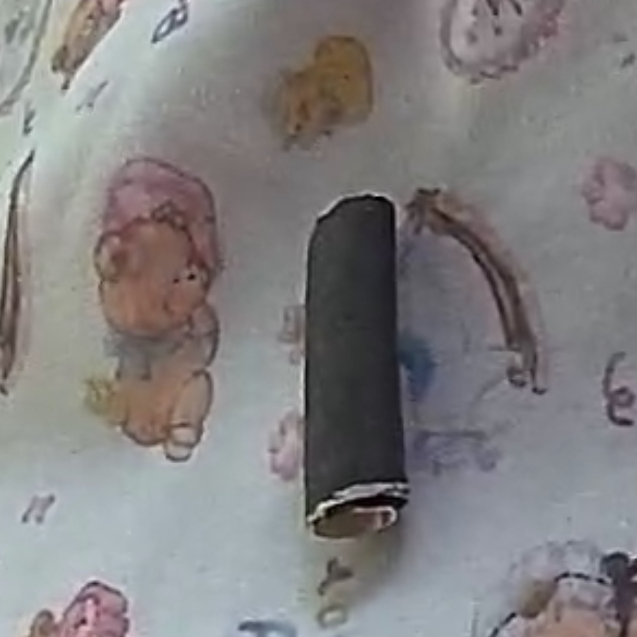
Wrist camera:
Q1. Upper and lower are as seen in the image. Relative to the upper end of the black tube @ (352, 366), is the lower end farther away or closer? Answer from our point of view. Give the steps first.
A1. Ends: lower (359, 539); upper (354, 193)
Axis, upper to lower (right, down, forward): (0.01, 0.88, -0.47)
Result: closer

